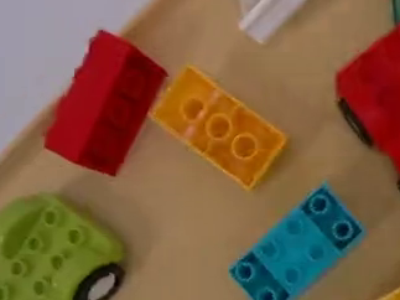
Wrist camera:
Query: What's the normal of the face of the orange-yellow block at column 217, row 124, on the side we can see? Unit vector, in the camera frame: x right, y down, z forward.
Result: [-0.43, -0.21, -0.88]
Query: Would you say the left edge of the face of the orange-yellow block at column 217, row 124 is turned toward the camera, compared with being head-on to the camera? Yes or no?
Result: no
